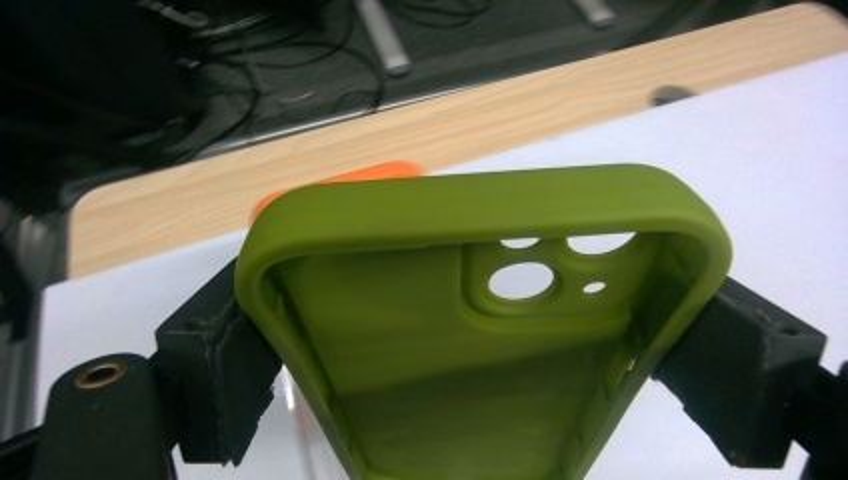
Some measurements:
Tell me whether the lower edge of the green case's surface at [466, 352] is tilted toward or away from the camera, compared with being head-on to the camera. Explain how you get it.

Normal (right, down, forward): [0.05, 0.62, -0.78]
Result: away

